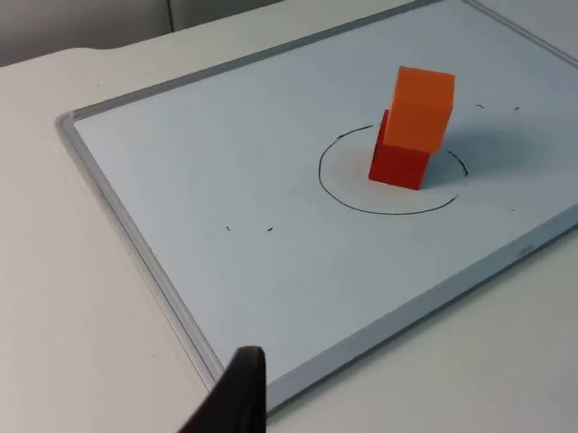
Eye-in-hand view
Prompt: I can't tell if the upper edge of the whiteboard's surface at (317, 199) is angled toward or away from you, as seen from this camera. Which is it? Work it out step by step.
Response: Normal (right, down, forward): x=0.03, y=-0.67, z=-0.74
Result: Away.

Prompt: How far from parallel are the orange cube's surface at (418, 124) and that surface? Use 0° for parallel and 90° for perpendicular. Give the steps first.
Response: Normal (right, down, forward): x=-0.23, y=0.67, z=-0.70
Other normal: x=0.03, y=-0.67, z=-0.74
Result: 86°.

